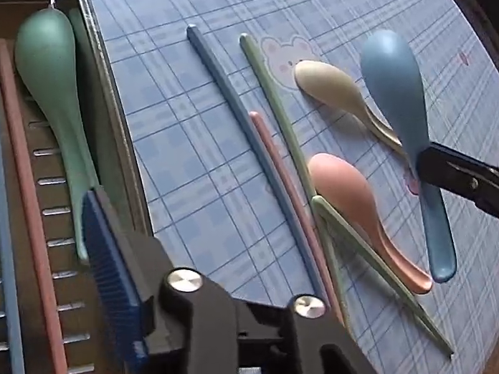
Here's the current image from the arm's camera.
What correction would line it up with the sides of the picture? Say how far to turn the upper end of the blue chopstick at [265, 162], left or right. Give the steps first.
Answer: Ends: upper [188, 25]; lower [325, 305]
Result: Turn it right by 26°
